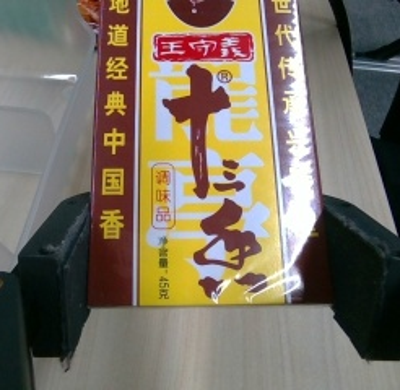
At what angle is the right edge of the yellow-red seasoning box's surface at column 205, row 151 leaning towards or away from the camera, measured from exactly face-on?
away by 7 degrees
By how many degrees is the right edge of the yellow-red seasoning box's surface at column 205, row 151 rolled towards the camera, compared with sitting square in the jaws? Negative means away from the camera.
-1
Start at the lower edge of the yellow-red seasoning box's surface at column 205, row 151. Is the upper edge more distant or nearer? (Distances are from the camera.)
more distant
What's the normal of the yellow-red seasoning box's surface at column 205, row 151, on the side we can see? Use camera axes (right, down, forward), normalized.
x=0.10, y=-0.24, z=-0.97
